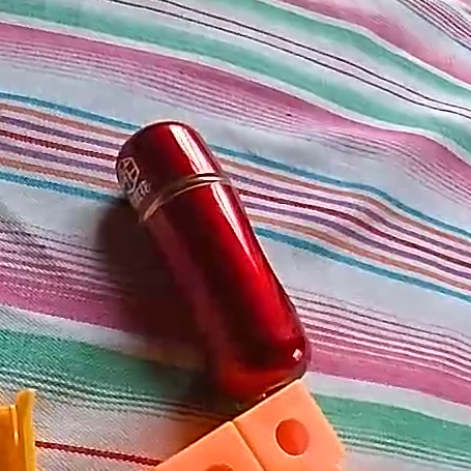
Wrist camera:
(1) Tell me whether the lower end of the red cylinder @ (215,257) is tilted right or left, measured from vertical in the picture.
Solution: Right
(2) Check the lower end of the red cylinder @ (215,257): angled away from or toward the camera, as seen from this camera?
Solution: Toward the camera
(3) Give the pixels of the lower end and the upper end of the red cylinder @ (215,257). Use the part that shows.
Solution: (271,394) and (150,124)
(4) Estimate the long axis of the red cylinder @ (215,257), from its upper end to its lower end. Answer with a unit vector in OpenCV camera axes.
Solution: (0.40, 0.84, -0.35)
